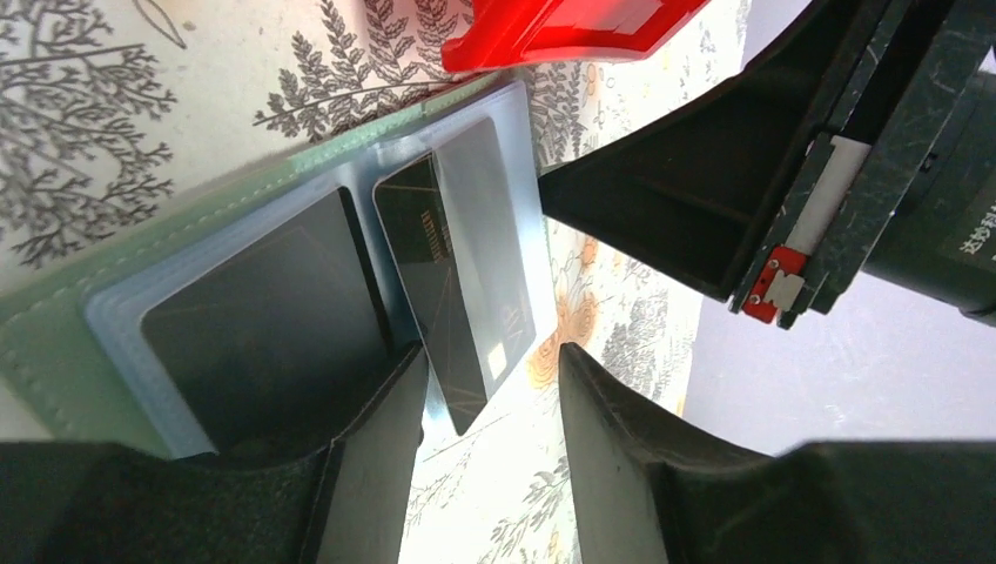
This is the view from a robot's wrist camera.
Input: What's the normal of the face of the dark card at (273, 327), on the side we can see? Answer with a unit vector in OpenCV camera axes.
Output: x=0.85, y=0.08, z=-0.52
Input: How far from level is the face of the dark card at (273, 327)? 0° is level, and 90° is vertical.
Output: 4 degrees
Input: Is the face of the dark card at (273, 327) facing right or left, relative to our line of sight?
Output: right
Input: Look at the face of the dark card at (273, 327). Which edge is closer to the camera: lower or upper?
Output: the upper edge
